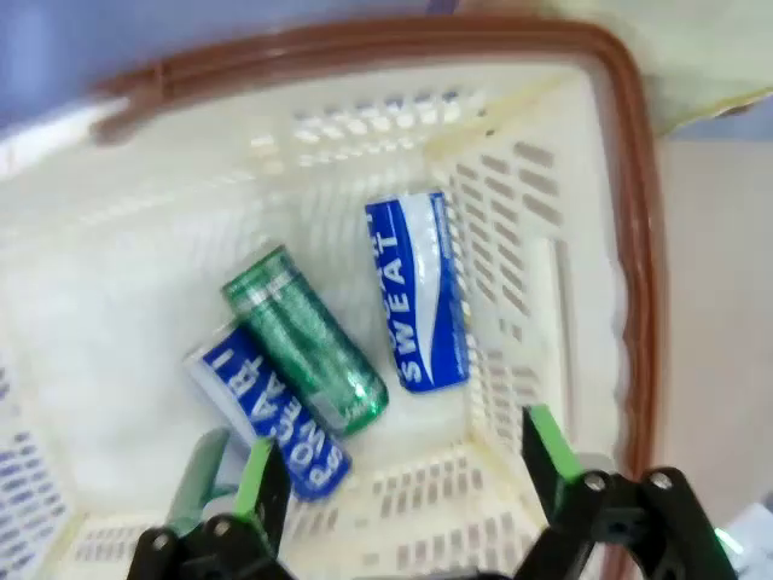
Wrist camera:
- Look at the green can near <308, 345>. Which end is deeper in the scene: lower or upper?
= Lower
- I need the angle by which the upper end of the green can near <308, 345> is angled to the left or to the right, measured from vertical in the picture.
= Left by 36 deg
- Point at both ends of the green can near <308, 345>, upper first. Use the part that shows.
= <251, 263> and <368, 425>
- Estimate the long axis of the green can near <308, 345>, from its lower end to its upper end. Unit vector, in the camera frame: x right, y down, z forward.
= x=-0.53, y=-0.82, z=-0.23
